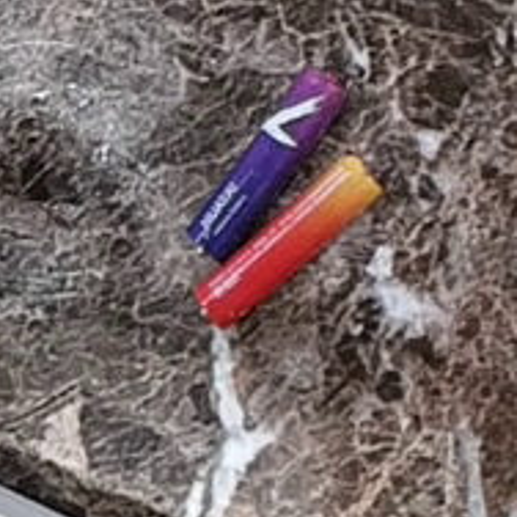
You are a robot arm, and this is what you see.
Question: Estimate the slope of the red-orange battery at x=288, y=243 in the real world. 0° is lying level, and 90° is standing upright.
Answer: 0°.

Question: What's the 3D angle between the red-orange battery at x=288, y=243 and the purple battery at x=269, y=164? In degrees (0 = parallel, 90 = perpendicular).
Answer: 9°.

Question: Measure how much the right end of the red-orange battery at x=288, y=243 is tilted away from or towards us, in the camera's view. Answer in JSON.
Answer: {"direction": "towards", "degrees": 4}

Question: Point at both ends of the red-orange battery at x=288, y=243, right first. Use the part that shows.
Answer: x=367, y=168 and x=208, y=315

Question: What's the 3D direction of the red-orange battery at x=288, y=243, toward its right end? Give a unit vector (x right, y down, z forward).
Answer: (0.76, -0.65, -0.11)

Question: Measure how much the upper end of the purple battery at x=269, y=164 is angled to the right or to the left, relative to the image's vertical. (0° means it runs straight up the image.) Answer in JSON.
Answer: {"direction": "right", "degrees": 37}

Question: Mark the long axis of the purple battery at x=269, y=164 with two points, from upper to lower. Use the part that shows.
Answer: x=332, y=77 and x=203, y=249

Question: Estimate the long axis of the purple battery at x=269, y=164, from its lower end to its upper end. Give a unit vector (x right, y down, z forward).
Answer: (0.65, -0.75, -0.08)

